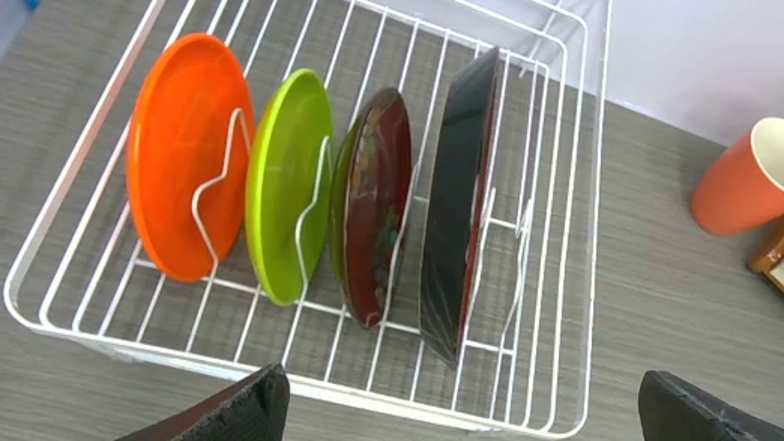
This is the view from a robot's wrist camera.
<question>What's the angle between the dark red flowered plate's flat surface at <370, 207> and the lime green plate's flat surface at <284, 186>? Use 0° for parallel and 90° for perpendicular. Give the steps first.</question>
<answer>Normal (right, down, forward): (0.96, 0.08, -0.25)
Other normal: (0.98, 0.12, -0.15)
Result: 7°</answer>
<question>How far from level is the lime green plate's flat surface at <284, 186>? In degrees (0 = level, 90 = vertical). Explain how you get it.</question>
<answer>Normal (right, down, forward): (0.98, 0.12, -0.15)
Up: (0.19, -0.47, -0.86)
Result: 75°</answer>
